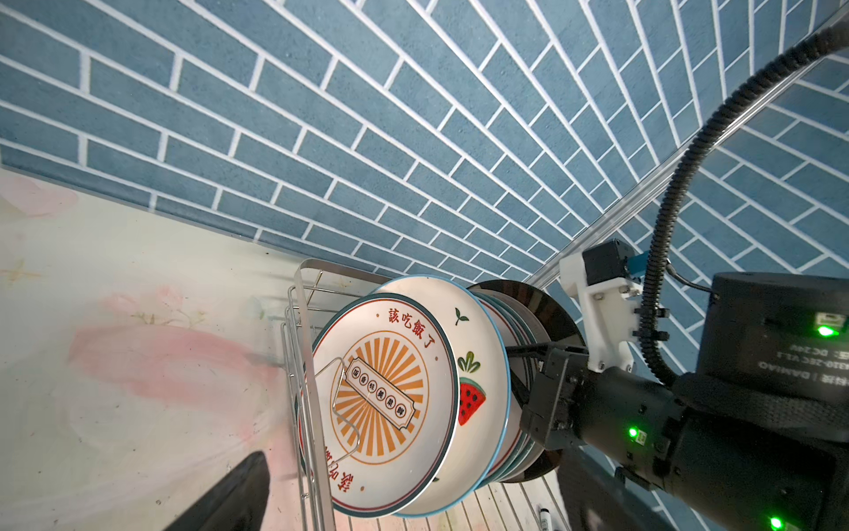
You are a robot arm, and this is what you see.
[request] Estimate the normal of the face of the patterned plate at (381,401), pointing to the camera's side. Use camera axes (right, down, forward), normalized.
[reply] (-0.44, -0.43, -0.79)
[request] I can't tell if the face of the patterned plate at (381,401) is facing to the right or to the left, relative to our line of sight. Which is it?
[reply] to the left
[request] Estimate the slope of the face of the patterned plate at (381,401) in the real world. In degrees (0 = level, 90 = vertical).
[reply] 69 deg
